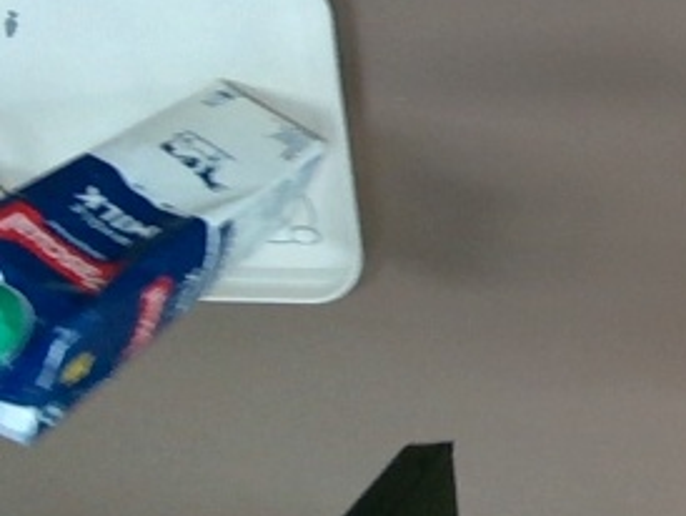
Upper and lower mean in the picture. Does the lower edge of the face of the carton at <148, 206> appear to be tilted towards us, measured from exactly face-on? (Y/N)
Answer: Y
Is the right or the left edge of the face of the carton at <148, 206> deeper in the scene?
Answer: the right edge
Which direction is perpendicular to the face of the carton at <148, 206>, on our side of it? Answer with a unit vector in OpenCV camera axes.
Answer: (0.39, -0.66, -0.65)
